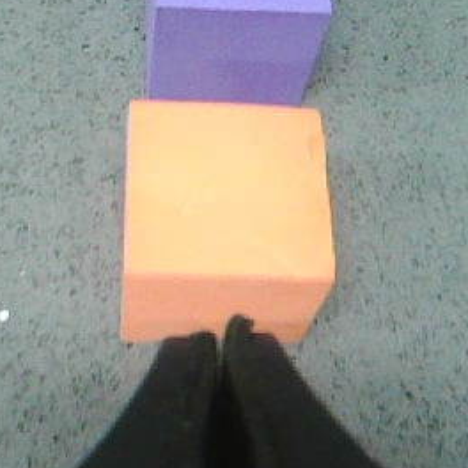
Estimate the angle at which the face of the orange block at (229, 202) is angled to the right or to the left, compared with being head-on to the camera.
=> 8° right.
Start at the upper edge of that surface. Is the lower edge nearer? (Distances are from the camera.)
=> Yes.
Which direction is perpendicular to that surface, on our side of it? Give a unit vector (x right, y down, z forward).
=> (0.12, -0.44, -0.89)
